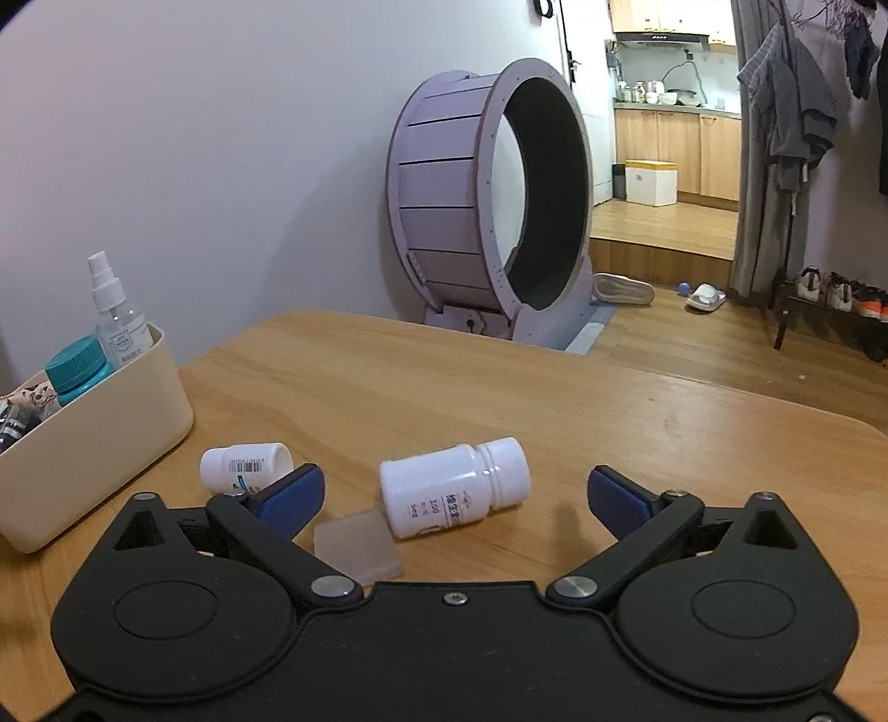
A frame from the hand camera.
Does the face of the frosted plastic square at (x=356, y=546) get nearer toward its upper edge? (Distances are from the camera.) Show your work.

Normal (right, down, forward): x=-0.10, y=-0.83, z=-0.55
Result: No.

